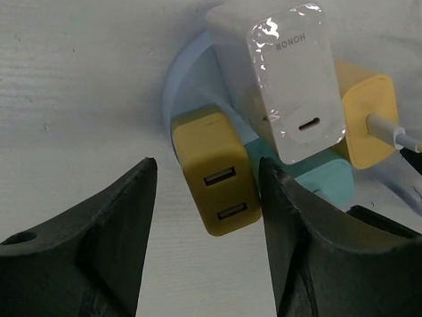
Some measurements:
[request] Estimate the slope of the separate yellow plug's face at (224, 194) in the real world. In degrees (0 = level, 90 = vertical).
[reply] 5 degrees
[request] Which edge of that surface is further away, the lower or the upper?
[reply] lower
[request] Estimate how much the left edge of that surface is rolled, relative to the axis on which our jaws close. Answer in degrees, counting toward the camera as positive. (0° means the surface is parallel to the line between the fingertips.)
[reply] 12
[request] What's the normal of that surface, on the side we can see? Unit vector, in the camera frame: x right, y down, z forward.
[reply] x=0.18, y=0.43, z=-0.89
